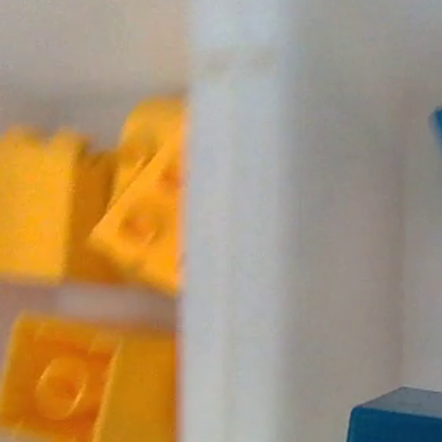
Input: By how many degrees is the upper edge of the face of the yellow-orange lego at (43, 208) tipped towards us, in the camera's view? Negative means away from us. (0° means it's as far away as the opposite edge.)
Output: -13
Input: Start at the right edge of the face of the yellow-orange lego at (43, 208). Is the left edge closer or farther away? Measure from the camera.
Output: farther away
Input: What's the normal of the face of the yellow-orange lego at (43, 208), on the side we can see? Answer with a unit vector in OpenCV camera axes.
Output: (-0.47, -0.18, -0.87)
